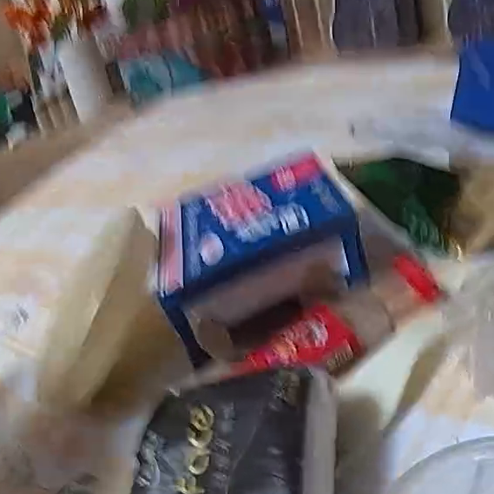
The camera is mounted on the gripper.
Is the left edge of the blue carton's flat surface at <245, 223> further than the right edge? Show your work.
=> Normal (right, down, forward): (-0.35, -0.84, -0.43)
Result: Yes
